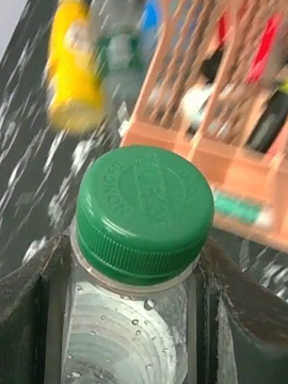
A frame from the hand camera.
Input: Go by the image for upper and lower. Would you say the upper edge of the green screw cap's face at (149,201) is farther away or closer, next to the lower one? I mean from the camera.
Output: Farther away
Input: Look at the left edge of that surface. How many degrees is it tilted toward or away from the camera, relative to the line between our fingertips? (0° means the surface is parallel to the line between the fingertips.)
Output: 7° toward the camera
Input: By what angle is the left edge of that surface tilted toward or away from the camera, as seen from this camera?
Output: 9° toward the camera
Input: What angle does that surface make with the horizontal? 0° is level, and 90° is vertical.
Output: 48°
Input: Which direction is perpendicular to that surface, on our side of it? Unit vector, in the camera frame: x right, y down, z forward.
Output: x=0.11, y=-0.65, z=-0.75
